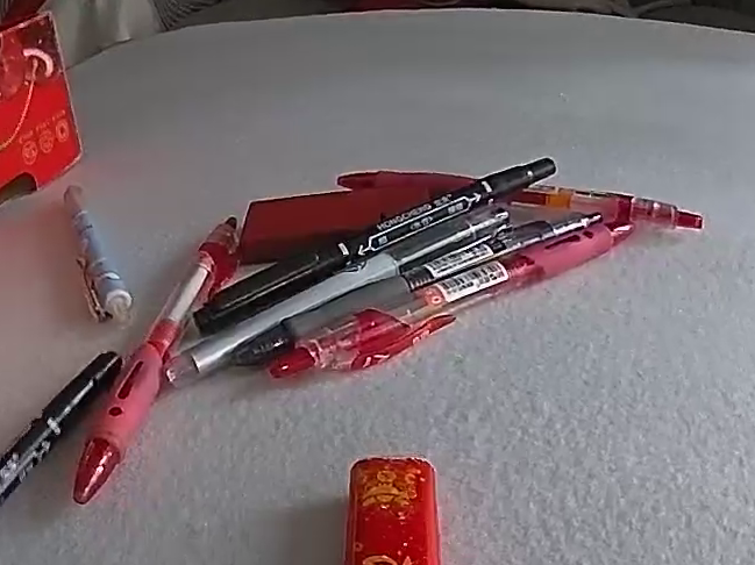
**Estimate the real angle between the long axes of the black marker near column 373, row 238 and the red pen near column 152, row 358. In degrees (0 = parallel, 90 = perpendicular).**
52 degrees

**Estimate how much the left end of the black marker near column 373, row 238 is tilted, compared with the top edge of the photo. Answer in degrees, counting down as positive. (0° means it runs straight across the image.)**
24

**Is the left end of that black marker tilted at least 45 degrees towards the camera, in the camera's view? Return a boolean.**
false

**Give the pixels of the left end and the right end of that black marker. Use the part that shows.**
column 195, row 324 and column 554, row 163

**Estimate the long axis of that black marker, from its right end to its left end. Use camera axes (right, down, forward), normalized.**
[-0.83, 0.41, -0.37]

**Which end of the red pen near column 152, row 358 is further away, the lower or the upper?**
upper

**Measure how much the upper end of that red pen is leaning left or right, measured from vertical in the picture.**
30 degrees right

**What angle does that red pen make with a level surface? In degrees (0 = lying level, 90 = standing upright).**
1 degree

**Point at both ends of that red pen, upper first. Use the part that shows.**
column 237, row 221 and column 75, row 501

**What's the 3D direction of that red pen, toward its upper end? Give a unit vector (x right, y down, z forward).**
[0.12, -0.50, 0.86]

